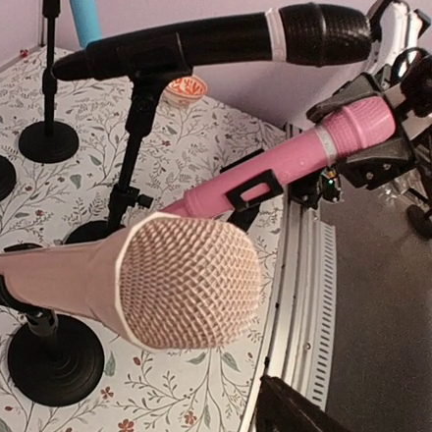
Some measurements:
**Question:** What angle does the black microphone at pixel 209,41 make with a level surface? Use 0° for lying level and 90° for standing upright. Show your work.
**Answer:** Ends: right 371,35; left 53,73
Axis, left to right (right, down, forward): x=0.99, y=0.00, z=-0.14
Up: x=0.37, y=-0.62, z=-0.69
Result: 28 deg

